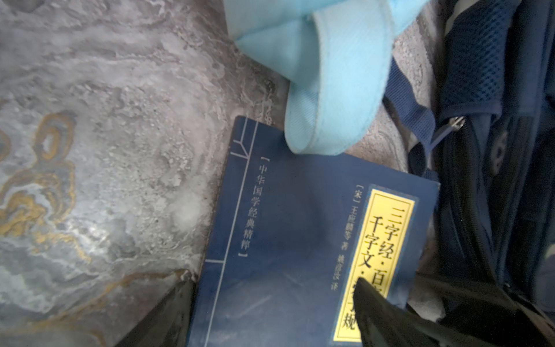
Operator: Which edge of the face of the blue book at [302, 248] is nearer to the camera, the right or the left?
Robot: The left edge.
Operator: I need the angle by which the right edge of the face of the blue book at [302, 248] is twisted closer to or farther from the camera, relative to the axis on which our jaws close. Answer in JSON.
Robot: {"direction": "farther", "degrees": 16}
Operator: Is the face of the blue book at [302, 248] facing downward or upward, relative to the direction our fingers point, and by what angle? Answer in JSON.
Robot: {"direction": "up", "degrees": 22}
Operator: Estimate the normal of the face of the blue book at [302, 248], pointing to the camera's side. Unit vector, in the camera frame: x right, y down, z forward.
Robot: (0.31, 0.05, -0.95)
